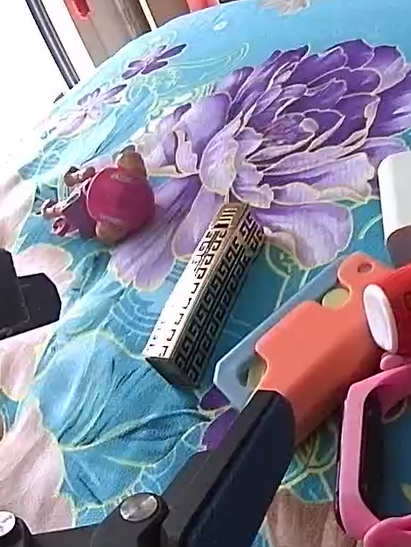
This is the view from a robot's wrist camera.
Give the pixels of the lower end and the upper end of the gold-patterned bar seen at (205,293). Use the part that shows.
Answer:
(166,382) and (250,206)
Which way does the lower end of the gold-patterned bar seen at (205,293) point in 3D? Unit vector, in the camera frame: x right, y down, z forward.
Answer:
x=-0.41, y=0.77, z=-0.49
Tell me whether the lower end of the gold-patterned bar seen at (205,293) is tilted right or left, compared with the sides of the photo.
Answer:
Left
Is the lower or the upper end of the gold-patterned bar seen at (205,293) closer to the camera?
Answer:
Lower
